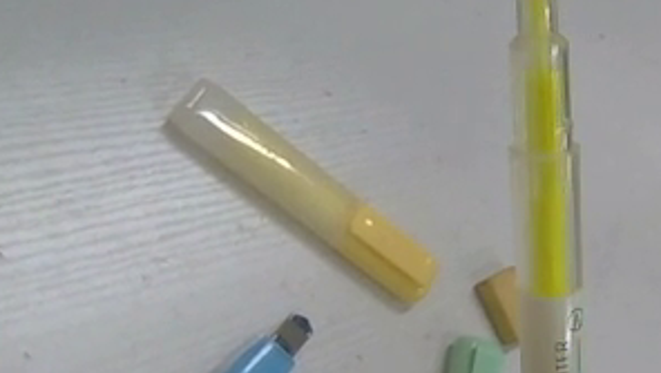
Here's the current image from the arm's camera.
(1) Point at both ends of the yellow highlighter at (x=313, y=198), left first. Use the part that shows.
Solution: (x=183, y=97) and (x=429, y=288)
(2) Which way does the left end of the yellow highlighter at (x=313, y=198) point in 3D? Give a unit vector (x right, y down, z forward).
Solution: [-0.78, -0.62, -0.11]
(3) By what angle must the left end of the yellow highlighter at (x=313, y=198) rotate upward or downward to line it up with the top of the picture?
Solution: Turn it down by 38 deg
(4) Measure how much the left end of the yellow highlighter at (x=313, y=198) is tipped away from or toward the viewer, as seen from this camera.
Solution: Toward by 6 deg
